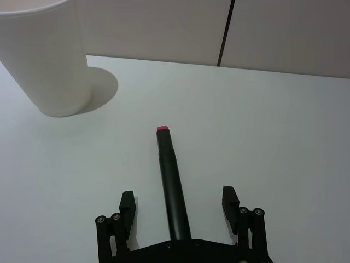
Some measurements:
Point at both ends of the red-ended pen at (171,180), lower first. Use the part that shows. (182,240) and (161,126)
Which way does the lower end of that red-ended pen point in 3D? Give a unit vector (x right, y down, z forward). x=0.18, y=0.79, z=-0.59
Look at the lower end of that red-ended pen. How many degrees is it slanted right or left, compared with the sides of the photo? 10° right
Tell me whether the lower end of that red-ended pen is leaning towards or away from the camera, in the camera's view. towards the camera
